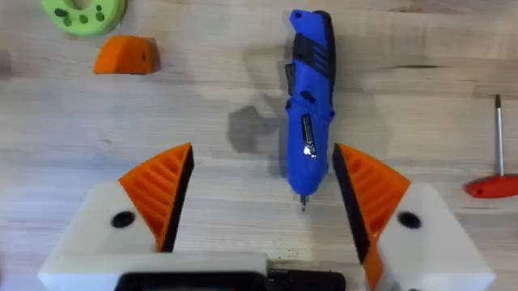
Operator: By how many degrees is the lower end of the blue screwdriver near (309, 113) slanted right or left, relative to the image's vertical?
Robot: 4 degrees left
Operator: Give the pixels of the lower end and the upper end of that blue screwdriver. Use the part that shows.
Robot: (303, 210) and (315, 9)
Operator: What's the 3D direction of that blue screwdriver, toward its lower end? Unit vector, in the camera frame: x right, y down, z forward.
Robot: [-0.03, 0.98, 0.19]
